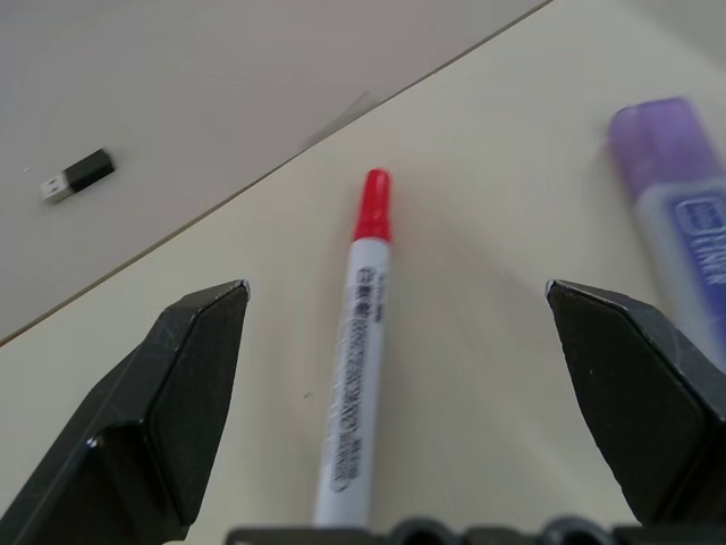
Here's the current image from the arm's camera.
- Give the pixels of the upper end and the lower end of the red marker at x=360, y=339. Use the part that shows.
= x=379, y=169 and x=340, y=527
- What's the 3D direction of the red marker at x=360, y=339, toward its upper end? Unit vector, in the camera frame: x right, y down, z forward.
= x=0.10, y=-0.90, z=0.43
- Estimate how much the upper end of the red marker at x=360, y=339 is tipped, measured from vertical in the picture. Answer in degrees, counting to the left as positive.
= -6
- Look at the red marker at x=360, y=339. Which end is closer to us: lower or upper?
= Lower.
